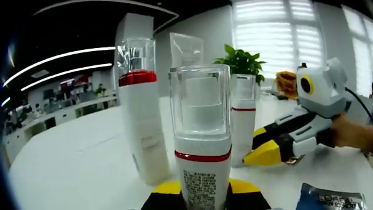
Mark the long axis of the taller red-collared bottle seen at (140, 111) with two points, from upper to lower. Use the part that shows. (136, 36) and (157, 185)
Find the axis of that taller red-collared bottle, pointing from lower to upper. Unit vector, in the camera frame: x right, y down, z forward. [-0.08, -0.99, -0.12]
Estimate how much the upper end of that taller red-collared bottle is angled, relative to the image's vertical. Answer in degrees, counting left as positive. 8
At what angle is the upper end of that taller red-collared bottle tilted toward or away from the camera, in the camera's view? 10 deg toward
